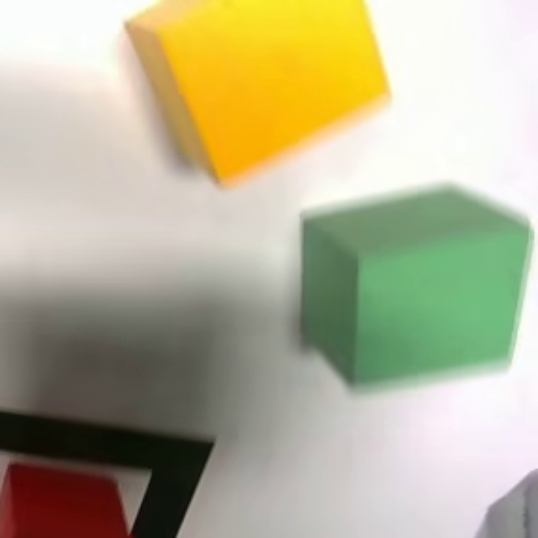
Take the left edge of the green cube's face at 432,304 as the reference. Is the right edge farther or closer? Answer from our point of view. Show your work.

Normal (right, down, forward): [0.31, 0.37, -0.87]
Result: farther

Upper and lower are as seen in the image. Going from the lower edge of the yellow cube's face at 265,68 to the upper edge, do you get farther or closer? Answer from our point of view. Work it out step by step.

Normal (right, down, forward): [0.30, 0.37, -0.88]
Result: closer

